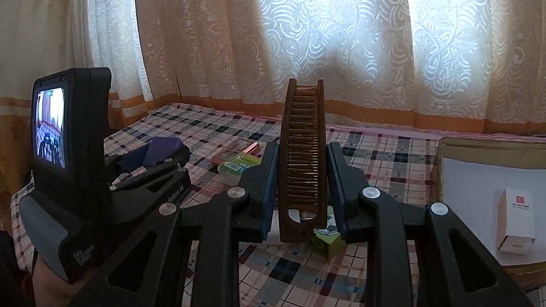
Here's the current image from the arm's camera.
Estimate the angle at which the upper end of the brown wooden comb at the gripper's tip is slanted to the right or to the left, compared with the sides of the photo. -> right by 1 degree
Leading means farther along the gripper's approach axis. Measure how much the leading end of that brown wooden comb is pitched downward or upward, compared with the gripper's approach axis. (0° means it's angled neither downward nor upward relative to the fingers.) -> up by 35 degrees
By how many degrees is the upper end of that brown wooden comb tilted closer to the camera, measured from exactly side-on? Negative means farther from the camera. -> -25
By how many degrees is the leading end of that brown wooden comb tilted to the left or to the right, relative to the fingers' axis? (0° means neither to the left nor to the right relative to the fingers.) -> right by 2 degrees
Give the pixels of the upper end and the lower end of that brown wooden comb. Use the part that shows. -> column 304, row 78 and column 301, row 243
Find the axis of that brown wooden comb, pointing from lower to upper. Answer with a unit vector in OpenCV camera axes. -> [0.09, -0.91, 0.40]
